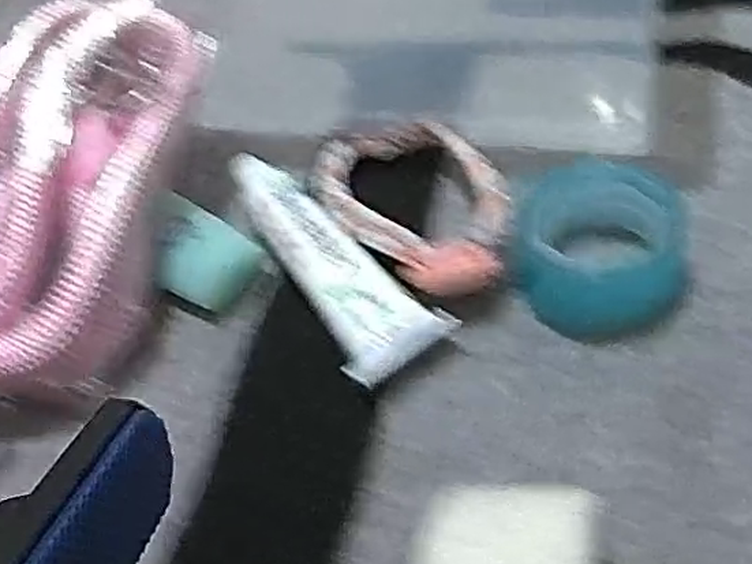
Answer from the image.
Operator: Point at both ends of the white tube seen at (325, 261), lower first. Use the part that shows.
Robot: (414, 365) and (239, 155)
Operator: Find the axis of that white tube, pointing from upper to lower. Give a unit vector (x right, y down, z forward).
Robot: (0.52, 0.58, -0.62)
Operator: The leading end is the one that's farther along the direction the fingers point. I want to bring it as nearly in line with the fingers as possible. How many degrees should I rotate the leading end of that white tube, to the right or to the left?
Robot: turn it right by 41°
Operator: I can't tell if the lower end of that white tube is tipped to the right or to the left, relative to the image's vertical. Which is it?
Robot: right
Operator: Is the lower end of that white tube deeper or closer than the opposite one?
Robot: closer
